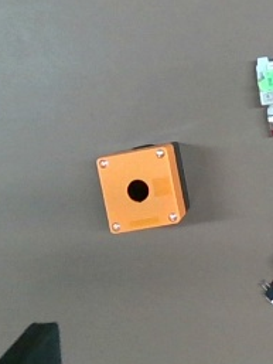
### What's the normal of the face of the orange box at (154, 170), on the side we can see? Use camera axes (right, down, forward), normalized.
[-0.24, 0.16, -0.96]

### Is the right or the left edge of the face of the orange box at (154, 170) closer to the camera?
Right

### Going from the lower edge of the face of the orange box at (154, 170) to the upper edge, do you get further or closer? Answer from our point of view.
Closer

